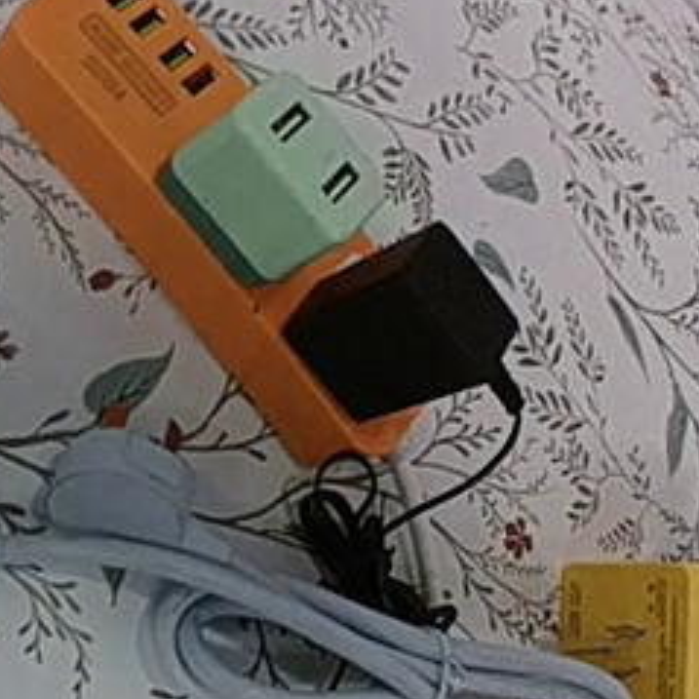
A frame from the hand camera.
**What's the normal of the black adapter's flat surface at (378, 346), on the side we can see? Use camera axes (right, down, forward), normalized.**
x=-0.50, y=0.58, z=-0.64

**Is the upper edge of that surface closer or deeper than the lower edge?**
Closer.

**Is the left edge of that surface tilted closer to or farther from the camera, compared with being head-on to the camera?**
Farther.

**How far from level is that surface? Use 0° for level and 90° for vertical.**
85°.

